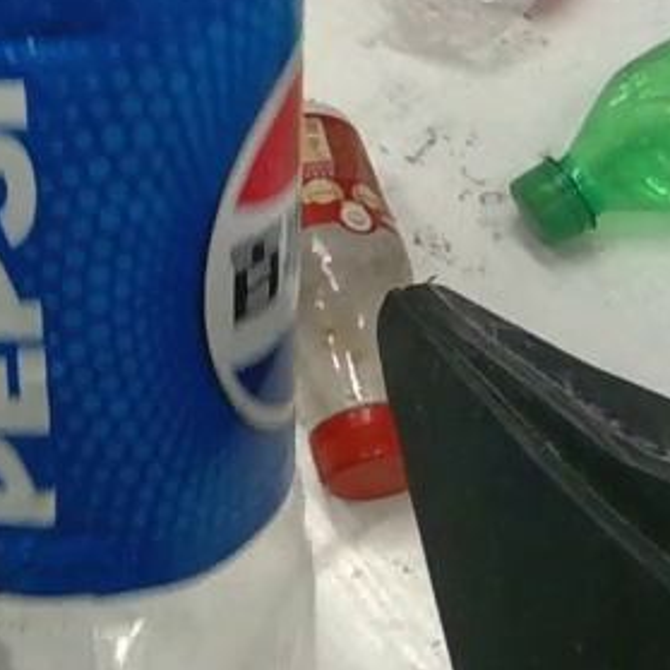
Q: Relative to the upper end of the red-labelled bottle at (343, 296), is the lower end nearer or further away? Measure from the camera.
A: Nearer
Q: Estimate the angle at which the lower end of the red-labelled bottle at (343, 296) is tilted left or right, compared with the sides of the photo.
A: Right by 1 degree
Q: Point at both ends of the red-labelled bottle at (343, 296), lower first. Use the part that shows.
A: (347, 498) and (337, 102)
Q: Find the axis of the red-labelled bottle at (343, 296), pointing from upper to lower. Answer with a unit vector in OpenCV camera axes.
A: (0.01, 0.93, -0.36)
